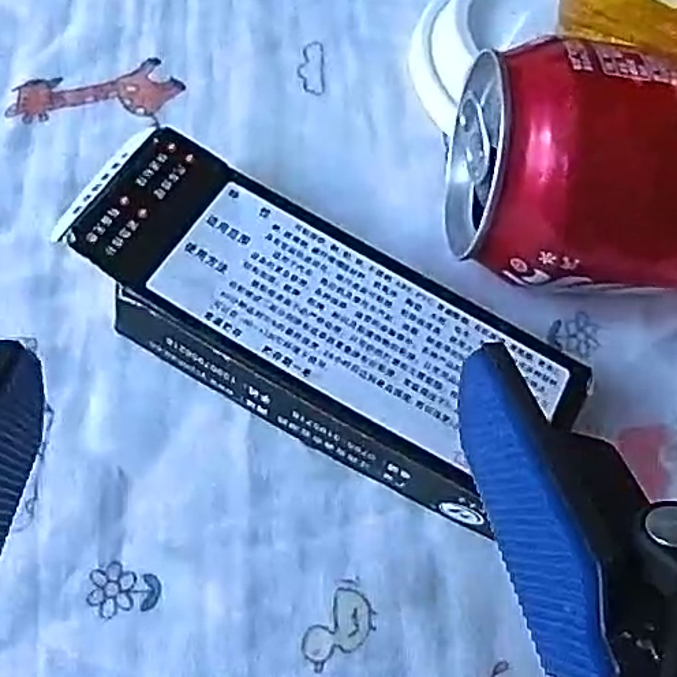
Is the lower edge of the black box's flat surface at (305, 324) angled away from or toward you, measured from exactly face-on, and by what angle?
Toward by 27°.
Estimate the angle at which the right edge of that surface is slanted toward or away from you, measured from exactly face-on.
Away by 7°.
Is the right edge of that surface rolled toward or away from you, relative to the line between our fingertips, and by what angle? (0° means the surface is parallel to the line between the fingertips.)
Away by 2°.
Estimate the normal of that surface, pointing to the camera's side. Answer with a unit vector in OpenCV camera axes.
x=0.14, y=-0.44, z=-0.89
